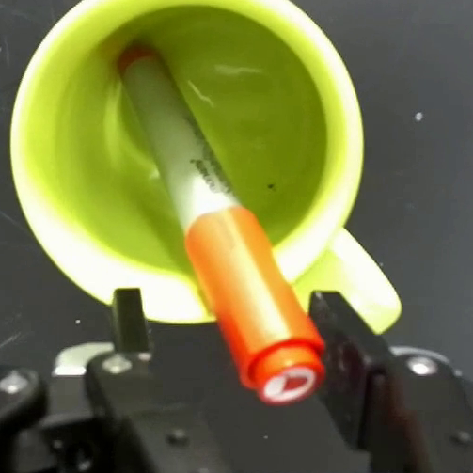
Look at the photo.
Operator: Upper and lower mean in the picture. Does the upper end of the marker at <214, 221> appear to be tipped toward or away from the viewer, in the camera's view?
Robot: away
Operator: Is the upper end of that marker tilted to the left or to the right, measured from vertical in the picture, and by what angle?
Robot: 26 degrees left
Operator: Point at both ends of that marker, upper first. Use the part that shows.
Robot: <130, 47> and <300, 398>
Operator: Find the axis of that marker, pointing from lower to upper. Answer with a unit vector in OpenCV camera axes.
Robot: (-0.33, -0.66, 0.67)
